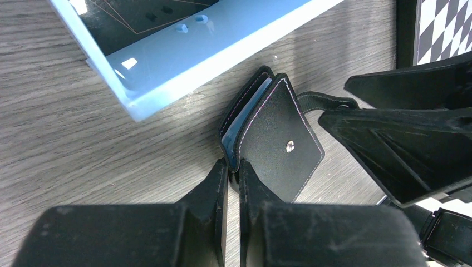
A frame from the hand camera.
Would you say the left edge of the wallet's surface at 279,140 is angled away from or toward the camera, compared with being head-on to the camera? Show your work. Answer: Normal (right, down, forward): x=0.65, y=0.27, z=-0.71
Result: Toward.
